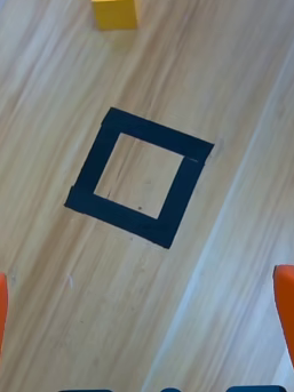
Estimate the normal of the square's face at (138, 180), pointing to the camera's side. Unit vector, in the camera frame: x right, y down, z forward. [-0.09, -0.29, -0.95]
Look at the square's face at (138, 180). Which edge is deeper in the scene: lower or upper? The upper edge.
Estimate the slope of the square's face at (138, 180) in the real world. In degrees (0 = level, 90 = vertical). 0 degrees.
